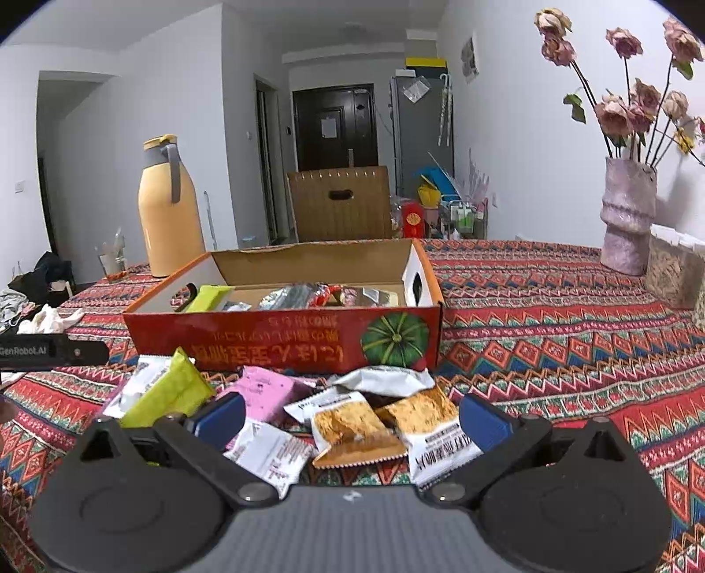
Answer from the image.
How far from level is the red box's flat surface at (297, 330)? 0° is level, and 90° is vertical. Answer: 87°
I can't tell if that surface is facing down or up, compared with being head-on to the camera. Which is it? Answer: Down
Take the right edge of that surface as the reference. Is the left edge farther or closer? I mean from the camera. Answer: Farther
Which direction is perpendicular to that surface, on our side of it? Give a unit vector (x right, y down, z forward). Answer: (-0.07, 0.42, -0.91)
